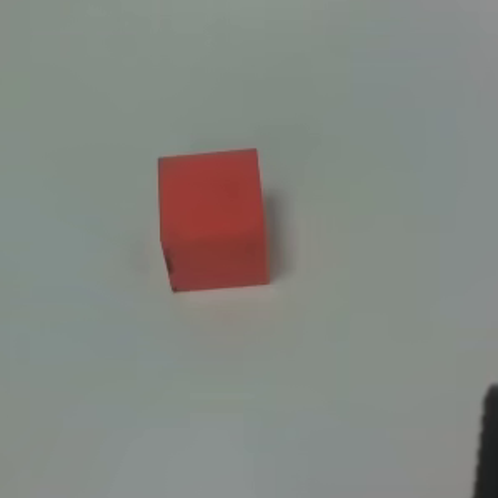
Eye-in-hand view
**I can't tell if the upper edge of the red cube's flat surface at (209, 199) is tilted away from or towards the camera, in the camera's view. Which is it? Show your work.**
Normal (right, down, forward): x=-0.02, y=-0.47, z=-0.88
Result: Away

